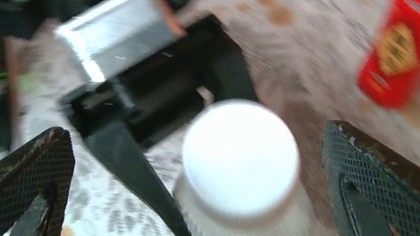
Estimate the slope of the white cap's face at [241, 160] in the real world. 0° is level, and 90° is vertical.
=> 4°
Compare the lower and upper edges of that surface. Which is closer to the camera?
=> Lower
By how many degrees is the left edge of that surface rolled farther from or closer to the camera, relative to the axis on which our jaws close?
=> 6° farther
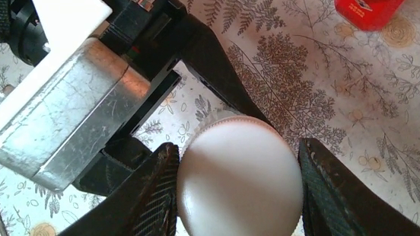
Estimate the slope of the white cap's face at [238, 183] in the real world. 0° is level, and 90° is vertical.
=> 4°
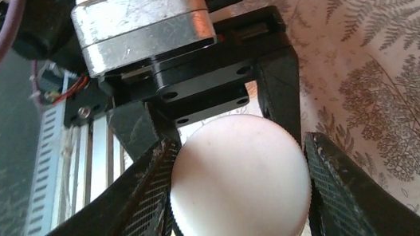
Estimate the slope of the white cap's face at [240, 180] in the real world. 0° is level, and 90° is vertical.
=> 23°
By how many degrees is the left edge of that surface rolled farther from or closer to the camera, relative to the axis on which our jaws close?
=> 0°
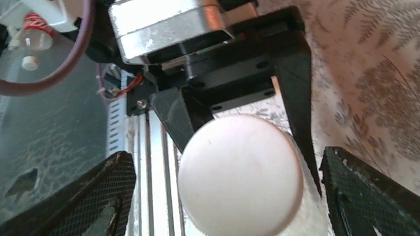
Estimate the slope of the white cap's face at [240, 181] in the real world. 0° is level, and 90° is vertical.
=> 13°
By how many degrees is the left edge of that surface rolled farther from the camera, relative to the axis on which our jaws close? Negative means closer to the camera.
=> 13
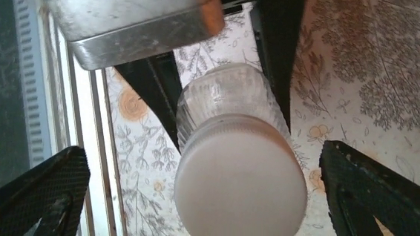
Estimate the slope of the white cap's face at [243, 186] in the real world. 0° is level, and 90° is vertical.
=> 10°
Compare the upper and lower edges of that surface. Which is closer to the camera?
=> Upper
